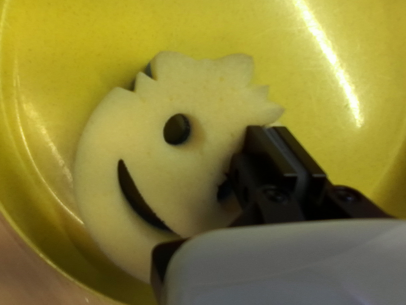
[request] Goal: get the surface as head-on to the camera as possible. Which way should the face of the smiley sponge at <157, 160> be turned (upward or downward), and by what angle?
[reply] turn it 6 deg upward
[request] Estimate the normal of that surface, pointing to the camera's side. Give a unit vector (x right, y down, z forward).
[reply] (0.19, 0.08, -0.98)
